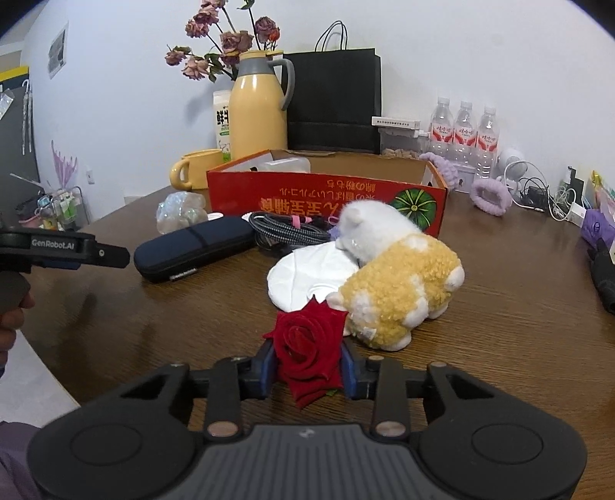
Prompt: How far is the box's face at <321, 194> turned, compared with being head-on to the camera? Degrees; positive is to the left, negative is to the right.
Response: 15

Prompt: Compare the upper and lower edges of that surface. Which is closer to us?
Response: upper

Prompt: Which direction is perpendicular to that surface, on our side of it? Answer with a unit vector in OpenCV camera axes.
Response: x=-0.29, y=0.47, z=-0.83

